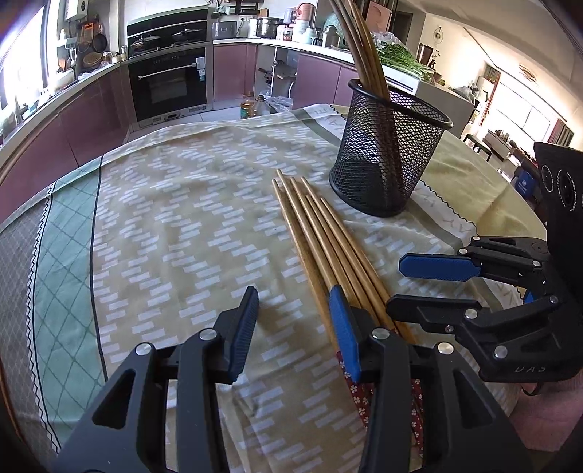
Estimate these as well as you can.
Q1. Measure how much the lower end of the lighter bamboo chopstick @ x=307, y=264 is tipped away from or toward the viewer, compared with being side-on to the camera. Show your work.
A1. Ends: lower x=339, y=350; upper x=275, y=178
Axis, upper to lower (right, down, forward): [0.27, 0.78, -0.56]
Result: 31 degrees toward the viewer

